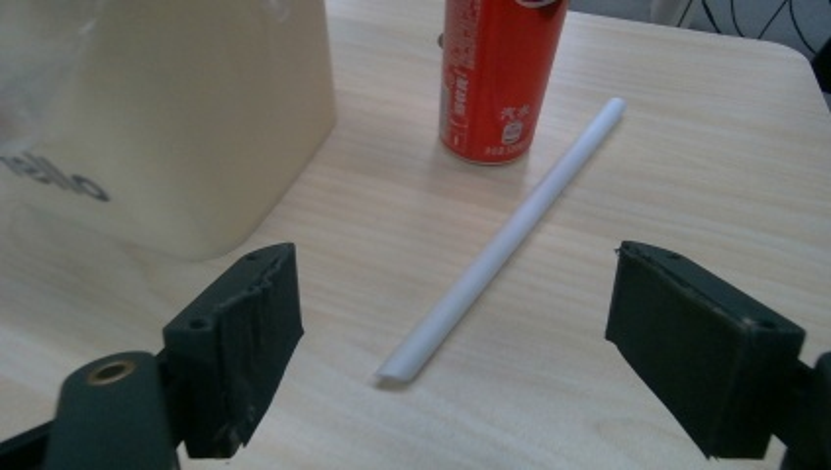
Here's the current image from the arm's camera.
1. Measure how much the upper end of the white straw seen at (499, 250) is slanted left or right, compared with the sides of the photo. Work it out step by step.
Ends: upper (622, 100); lower (384, 387)
Result: 40 deg right
